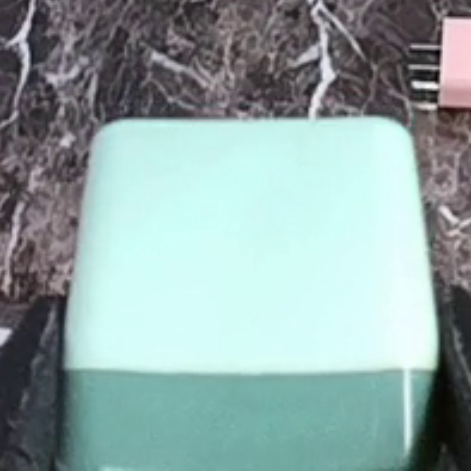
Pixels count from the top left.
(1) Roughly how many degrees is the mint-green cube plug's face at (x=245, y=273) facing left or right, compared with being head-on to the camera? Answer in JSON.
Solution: {"direction": "left", "degrees": 2}
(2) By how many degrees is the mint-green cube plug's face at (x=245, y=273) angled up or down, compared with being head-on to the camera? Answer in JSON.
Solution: {"direction": "up", "degrees": 20}
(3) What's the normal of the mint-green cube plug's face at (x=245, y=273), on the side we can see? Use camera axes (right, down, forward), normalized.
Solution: x=-0.05, y=-0.39, z=-0.92
